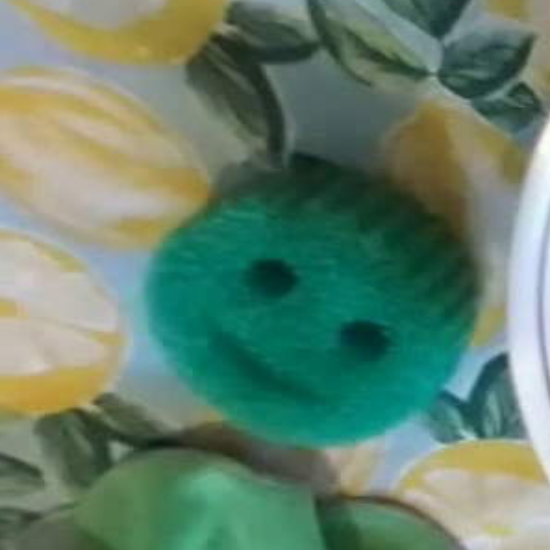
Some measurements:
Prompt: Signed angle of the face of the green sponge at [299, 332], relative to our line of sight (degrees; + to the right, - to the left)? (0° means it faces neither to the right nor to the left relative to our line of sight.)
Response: -26

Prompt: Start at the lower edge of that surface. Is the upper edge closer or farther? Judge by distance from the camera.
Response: closer

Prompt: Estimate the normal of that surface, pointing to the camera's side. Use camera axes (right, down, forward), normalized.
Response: [-0.41, 0.38, -0.83]

